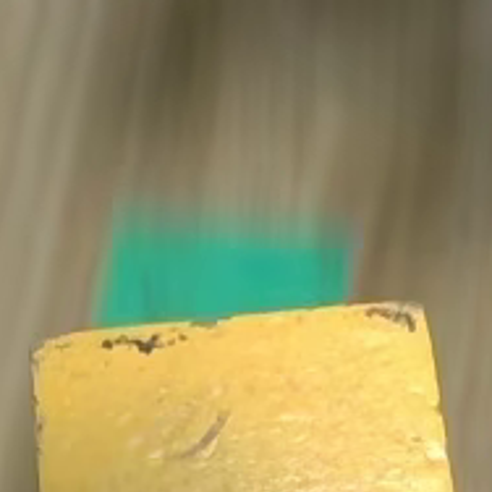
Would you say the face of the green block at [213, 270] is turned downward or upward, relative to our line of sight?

upward

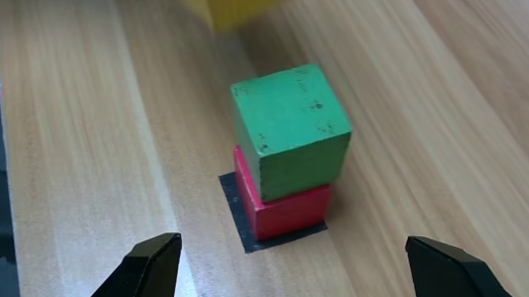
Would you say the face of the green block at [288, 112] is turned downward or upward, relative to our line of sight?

upward

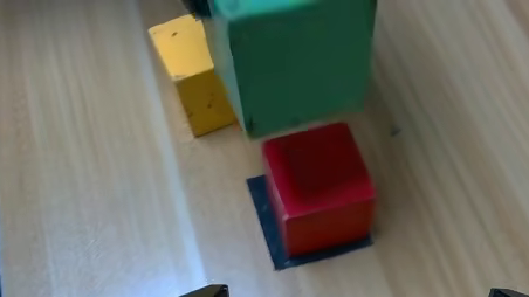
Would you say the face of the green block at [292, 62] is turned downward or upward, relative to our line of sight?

downward

